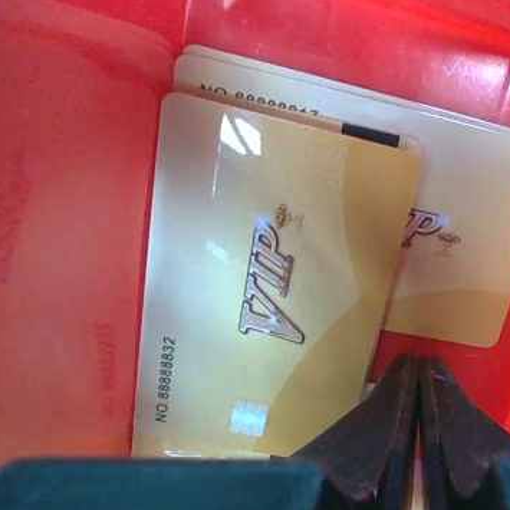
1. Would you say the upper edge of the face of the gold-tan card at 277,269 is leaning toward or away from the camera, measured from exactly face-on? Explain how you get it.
Normal (right, down, forward): [-0.09, 0.37, -0.93]
Result: toward
